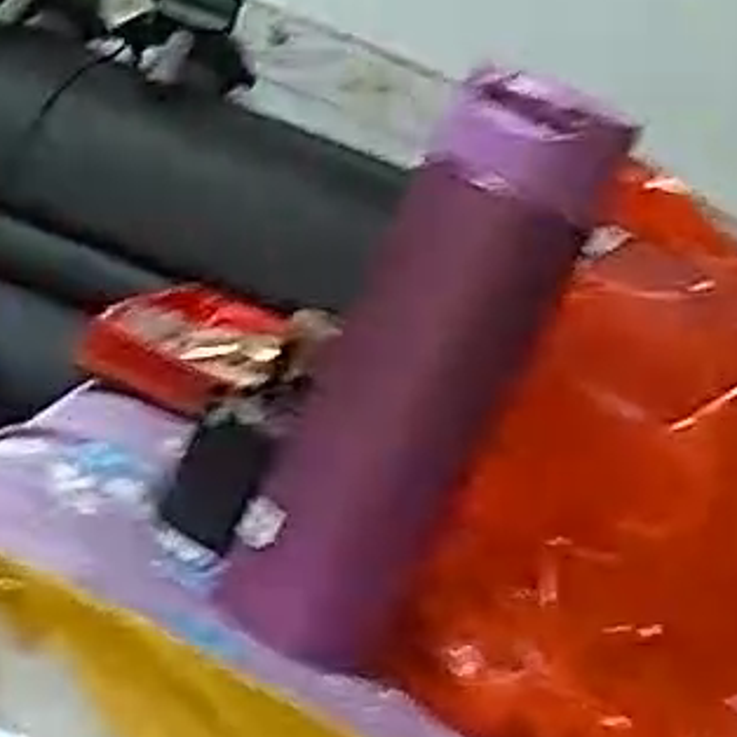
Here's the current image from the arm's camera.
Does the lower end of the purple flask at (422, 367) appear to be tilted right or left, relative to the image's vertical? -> Left.
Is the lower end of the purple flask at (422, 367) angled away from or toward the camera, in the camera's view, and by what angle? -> 0 degrees.
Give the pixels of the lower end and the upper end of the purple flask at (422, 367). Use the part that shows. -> (281, 652) and (557, 83)
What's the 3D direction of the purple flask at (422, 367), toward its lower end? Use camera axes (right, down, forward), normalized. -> x=-0.44, y=0.90, z=0.02
